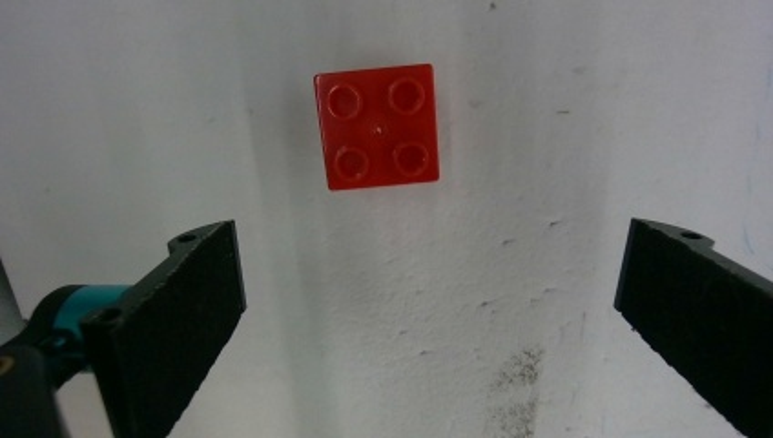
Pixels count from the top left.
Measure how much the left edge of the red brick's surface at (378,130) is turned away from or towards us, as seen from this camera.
1 degree towards
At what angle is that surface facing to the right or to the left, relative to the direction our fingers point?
1 degree right
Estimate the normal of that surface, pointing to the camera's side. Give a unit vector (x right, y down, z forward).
[0.03, 0.25, -0.97]
